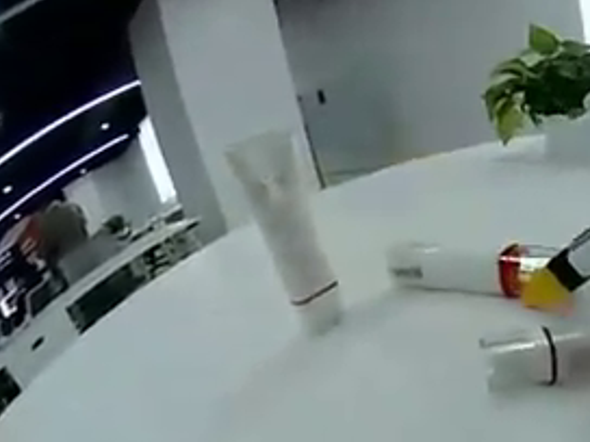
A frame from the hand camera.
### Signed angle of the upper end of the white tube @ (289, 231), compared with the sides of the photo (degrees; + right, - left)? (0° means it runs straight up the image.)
-22

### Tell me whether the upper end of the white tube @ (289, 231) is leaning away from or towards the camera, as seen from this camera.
Towards.

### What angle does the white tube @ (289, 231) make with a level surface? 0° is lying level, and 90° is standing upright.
87°.

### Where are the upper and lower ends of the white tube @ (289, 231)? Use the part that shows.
(253, 136) and (329, 328)

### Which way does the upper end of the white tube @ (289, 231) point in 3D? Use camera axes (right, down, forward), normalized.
[-0.37, -0.92, -0.15]

